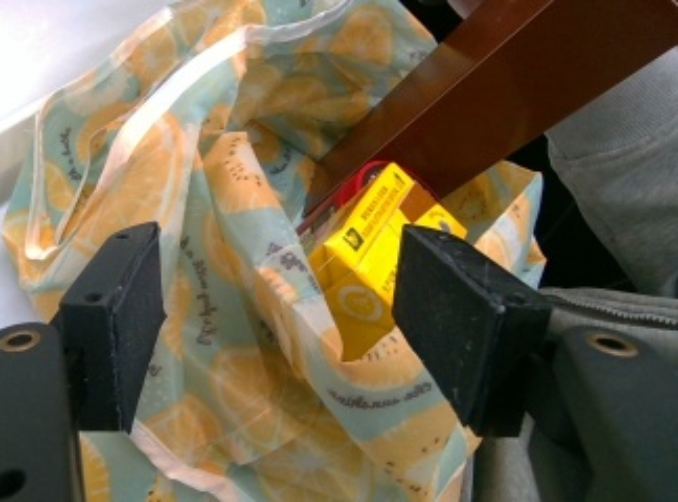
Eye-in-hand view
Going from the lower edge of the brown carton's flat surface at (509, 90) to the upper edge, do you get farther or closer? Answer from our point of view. Closer.
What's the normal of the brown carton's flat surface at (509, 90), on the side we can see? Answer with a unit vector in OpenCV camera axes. (-0.20, 0.69, -0.69)
